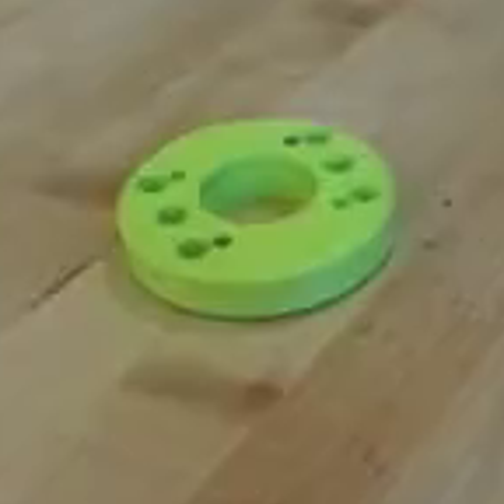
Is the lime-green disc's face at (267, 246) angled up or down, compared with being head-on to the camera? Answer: up
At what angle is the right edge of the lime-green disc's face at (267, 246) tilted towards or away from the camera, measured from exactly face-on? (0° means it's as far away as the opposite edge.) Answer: 9 degrees towards
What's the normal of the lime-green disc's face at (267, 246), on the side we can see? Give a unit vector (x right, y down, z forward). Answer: [-0.11, -0.76, -0.64]
